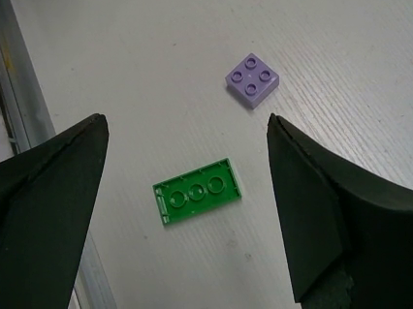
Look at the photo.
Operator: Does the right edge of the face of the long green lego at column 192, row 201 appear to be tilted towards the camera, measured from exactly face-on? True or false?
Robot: true
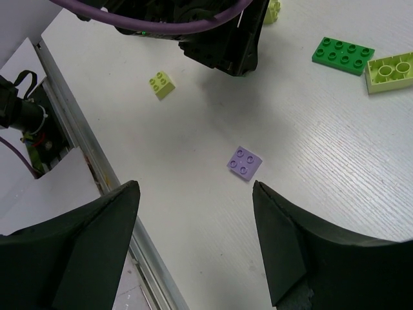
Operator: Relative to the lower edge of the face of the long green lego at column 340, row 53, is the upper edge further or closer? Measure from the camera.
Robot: further
